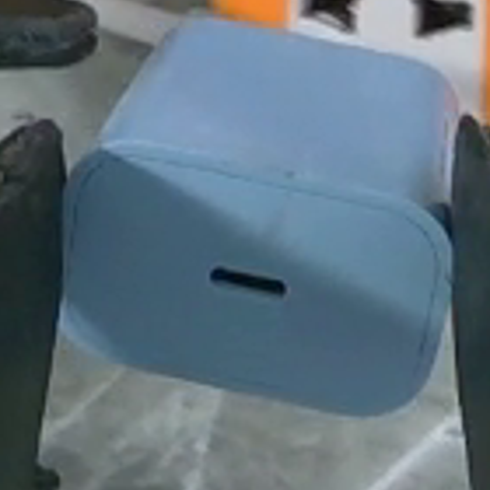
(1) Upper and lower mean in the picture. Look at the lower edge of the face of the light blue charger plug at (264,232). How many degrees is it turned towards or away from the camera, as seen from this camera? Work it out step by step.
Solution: Normal (right, down, forward): x=-0.20, y=0.45, z=-0.87
Result: 27 deg away
